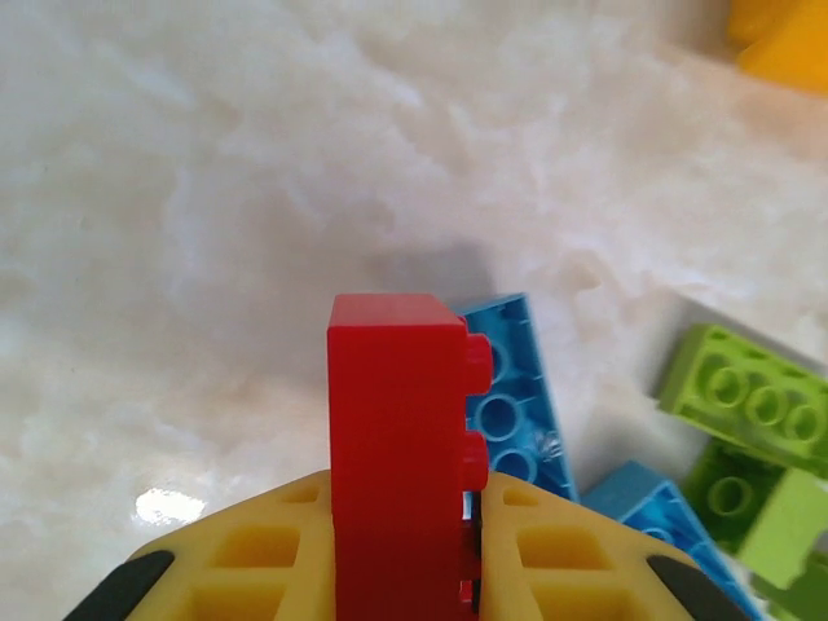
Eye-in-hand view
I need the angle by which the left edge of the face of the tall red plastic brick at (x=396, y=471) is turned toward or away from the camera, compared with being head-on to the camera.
toward by 4°
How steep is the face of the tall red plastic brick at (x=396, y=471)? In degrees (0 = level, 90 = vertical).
9°
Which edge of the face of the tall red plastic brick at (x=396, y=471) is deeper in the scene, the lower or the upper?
lower
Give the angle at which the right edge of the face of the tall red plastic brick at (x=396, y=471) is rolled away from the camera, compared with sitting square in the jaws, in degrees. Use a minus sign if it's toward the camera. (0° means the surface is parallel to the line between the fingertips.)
5
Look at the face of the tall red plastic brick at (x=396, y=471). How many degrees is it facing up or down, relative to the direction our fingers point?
up by 15°
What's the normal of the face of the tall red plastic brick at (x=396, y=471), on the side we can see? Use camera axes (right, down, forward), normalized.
[0.09, 0.18, -0.98]
